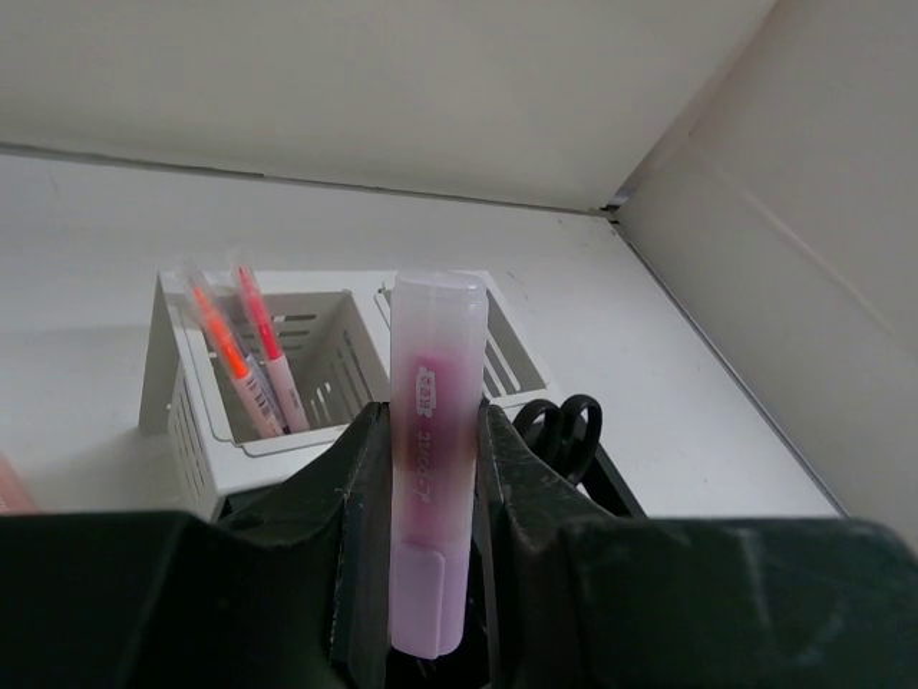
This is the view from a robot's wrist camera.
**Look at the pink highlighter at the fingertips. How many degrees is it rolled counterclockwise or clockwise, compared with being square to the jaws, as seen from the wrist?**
3° CW

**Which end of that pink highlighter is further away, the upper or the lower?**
lower

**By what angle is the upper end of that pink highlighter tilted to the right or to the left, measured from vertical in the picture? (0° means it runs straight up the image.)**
2° right

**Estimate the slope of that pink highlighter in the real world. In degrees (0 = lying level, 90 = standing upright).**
54°

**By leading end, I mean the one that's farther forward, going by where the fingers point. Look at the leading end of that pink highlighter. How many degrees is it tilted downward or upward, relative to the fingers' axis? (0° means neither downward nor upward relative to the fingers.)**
58° up

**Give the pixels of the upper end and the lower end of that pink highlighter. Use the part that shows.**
(438, 271) and (427, 658)

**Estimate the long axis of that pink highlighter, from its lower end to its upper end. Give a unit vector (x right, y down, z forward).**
(0.04, -0.95, -0.31)

